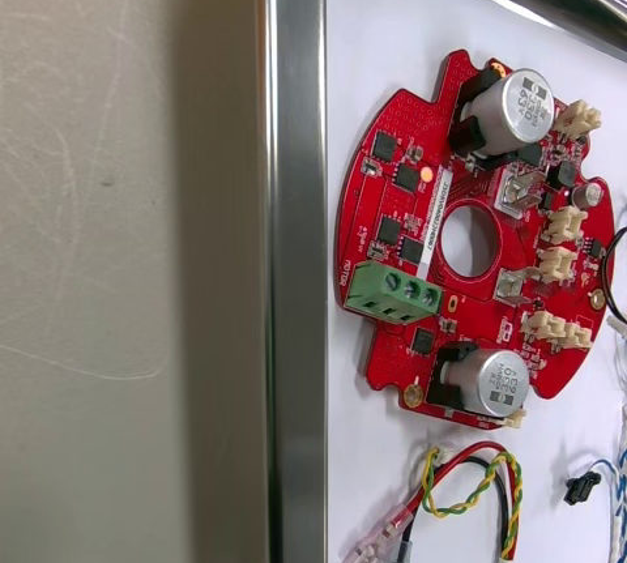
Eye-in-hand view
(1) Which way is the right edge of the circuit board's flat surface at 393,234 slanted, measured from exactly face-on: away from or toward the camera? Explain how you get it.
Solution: Normal (right, down, forward): (0.40, -0.04, -0.92)
Result: away from the camera
